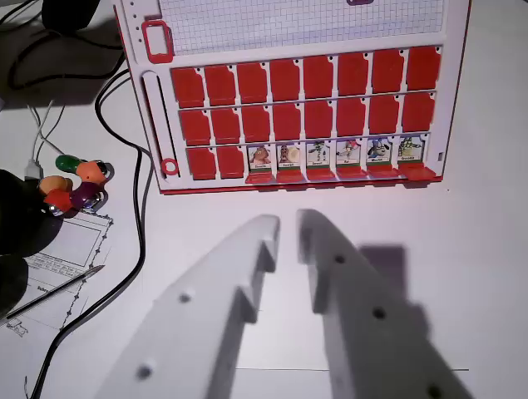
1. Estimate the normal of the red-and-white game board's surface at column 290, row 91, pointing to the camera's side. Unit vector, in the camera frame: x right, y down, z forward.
(-0.04, 0.45, -0.89)
